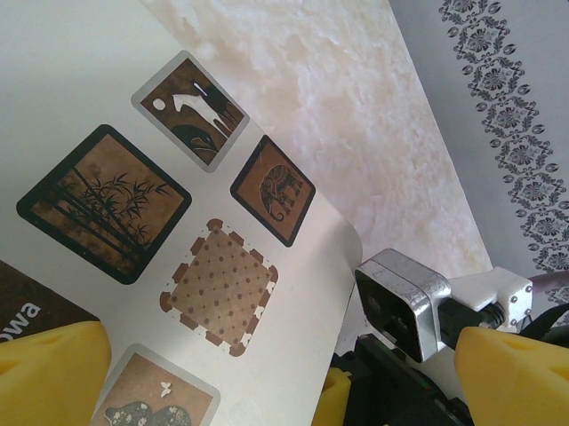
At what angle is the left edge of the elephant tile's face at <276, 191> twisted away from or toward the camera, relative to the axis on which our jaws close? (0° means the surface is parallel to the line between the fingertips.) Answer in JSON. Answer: {"direction": "toward", "degrees": 41}
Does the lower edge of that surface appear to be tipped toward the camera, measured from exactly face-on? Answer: yes
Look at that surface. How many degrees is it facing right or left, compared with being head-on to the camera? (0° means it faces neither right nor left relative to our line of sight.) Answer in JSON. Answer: {"direction": "right", "degrees": 42}
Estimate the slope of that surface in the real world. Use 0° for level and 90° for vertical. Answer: 3 degrees
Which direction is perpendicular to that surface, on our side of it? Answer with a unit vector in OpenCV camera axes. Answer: (0.66, -0.26, -0.71)
